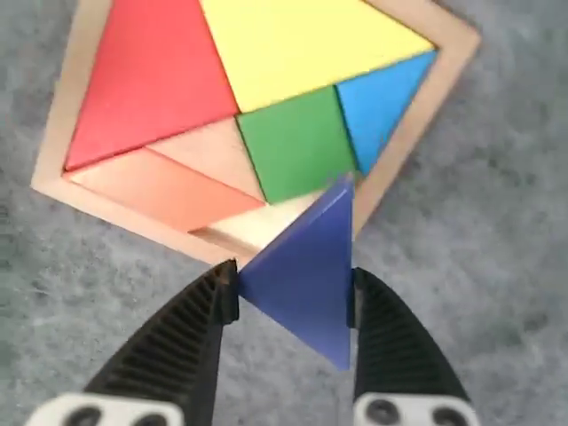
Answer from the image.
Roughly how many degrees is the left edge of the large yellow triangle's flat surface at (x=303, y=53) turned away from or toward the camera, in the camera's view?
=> 3 deg toward
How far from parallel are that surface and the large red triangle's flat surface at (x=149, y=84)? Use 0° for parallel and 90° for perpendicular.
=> 3 deg
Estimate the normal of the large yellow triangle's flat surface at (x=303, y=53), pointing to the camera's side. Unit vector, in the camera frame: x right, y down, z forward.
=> (0.00, 0.39, -0.92)
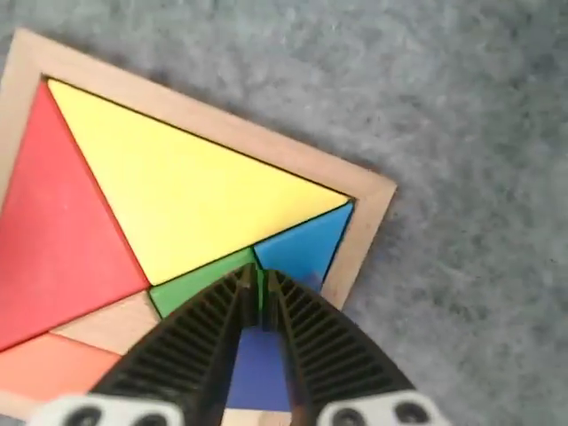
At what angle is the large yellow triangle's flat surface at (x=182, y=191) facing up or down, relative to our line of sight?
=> 8 deg down
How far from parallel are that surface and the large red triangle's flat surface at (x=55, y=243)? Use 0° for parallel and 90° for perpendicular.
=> 1 deg
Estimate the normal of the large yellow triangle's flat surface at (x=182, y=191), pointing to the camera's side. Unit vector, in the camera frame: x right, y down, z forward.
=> (0.03, 0.18, -0.98)
